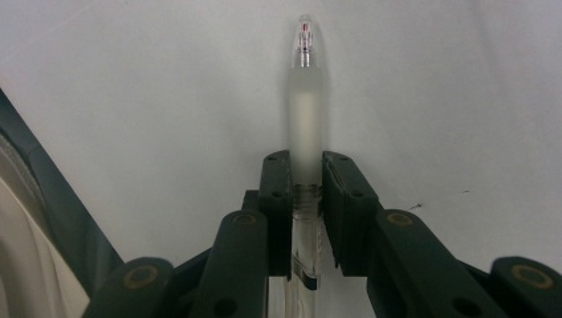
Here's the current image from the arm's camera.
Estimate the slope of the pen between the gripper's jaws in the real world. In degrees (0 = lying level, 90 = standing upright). 0°.
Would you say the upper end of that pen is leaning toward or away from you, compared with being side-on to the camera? Toward me.
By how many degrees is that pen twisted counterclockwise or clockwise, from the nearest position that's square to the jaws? Counterclockwise by 3°.
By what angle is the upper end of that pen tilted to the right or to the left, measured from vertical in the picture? To the left by 2°.
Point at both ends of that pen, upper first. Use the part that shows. <302, 16> and <310, 317>
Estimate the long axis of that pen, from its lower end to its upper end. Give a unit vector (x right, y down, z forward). (-0.05, -0.97, -0.24)
